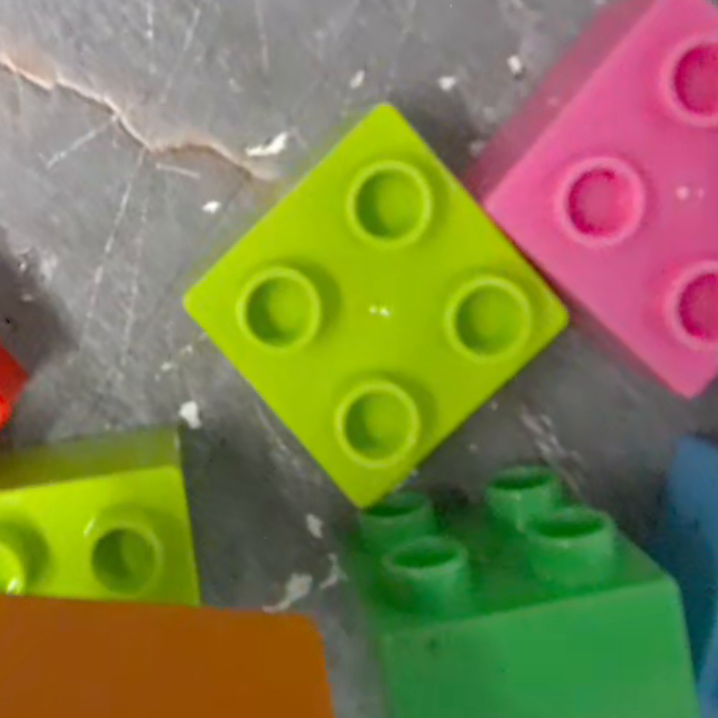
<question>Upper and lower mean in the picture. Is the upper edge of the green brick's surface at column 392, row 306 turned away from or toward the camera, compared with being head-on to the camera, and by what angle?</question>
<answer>8° toward the camera.</answer>
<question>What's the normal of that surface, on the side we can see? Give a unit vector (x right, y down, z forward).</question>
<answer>x=0.12, y=0.18, z=-0.98</answer>
